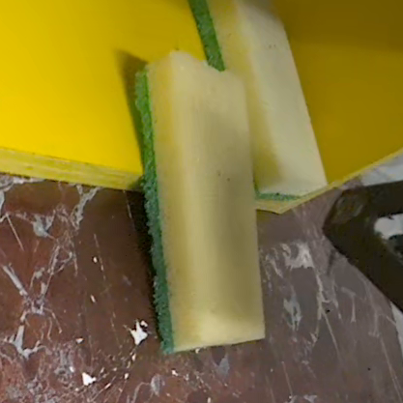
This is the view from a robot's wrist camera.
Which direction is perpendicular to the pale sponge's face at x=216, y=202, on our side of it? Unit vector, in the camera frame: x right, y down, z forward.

x=0.87, y=-0.26, z=-0.43

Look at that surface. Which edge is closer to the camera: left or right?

Left

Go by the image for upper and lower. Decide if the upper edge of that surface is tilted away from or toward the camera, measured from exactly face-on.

Away

